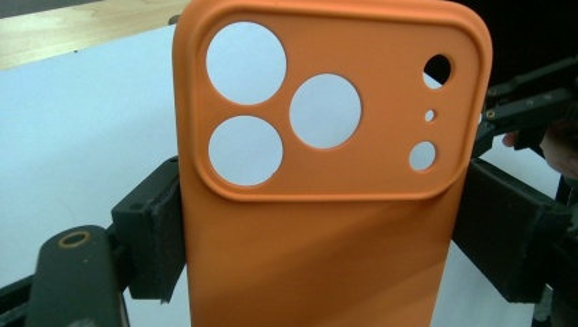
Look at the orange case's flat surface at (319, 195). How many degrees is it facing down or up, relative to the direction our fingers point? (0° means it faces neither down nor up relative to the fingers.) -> Down by 1°.
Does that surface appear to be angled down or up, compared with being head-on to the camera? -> Down.
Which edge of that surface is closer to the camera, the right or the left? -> The left edge.
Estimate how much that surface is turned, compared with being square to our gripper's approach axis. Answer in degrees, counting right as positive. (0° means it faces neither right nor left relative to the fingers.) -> 6
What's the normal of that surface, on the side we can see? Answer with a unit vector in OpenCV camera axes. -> [0.10, 0.31, -0.94]
